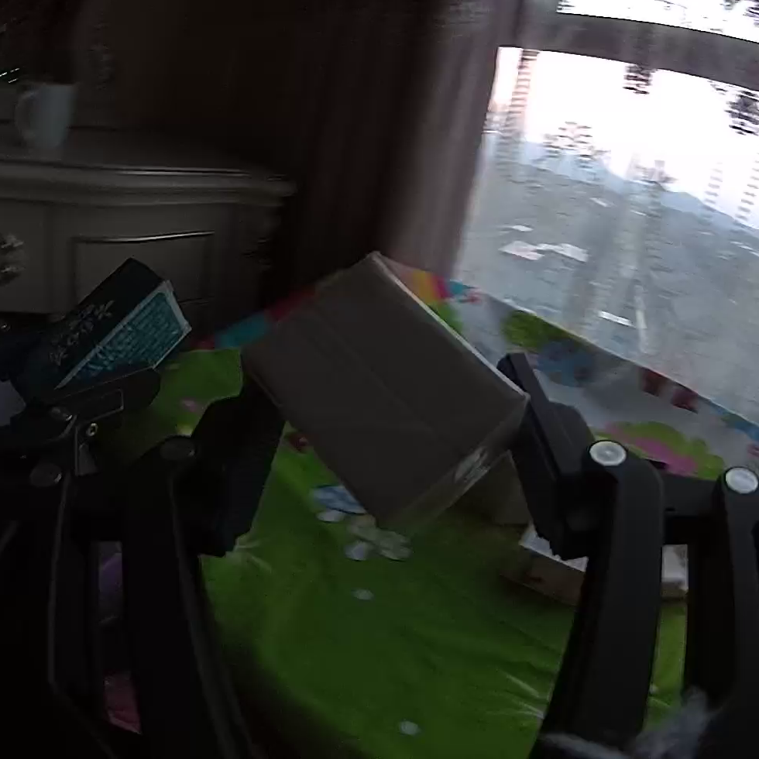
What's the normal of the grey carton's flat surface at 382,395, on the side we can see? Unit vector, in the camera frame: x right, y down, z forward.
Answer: (-0.13, -0.25, -0.96)
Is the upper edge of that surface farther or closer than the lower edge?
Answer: farther
